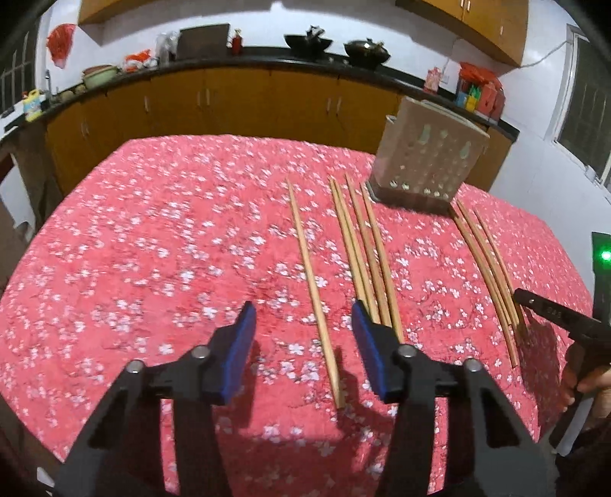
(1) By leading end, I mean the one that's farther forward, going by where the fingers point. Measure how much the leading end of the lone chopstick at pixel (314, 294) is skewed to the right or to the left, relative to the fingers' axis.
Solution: 11° to the left.
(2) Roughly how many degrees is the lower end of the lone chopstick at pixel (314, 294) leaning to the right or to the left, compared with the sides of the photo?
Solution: 13° to the right.
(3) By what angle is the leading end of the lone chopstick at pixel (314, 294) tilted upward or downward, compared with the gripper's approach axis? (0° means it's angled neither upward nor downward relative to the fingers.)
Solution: 32° upward.
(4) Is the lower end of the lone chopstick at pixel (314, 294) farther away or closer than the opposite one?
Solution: Closer.
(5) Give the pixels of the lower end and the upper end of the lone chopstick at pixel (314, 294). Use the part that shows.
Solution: (341, 408) and (287, 178)
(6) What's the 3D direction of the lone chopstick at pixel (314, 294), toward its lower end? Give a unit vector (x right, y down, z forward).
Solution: x=0.17, y=0.73, z=-0.67
